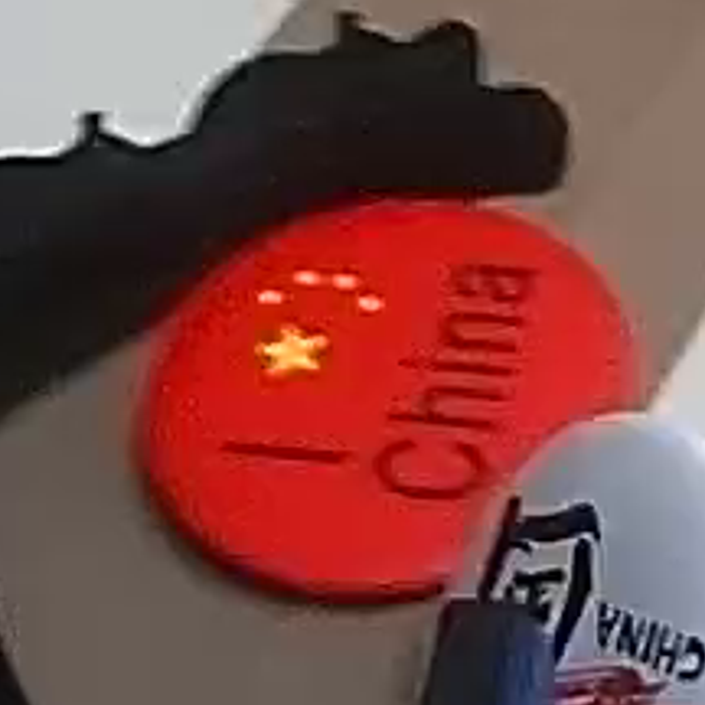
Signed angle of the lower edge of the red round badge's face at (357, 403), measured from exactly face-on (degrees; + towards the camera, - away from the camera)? 38
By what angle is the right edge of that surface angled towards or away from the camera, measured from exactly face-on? 13 degrees towards the camera
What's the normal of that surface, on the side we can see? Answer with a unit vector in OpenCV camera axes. x=-0.18, y=-0.62, z=-0.76
